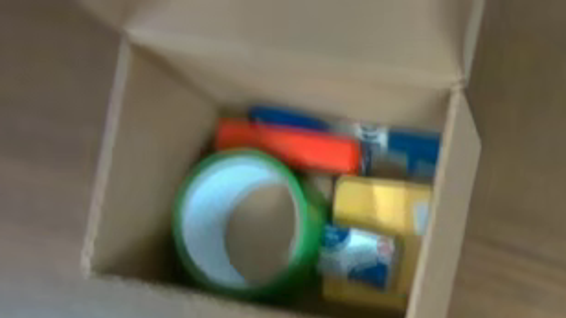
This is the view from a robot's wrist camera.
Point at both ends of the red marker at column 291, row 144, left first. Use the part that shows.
column 215, row 127 and column 361, row 161
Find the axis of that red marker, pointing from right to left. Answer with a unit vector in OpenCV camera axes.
(-0.84, -0.17, 0.51)
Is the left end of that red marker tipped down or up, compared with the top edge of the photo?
Up.
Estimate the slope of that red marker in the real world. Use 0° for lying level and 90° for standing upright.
4 degrees.
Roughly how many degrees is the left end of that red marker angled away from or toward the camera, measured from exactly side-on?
31 degrees away.
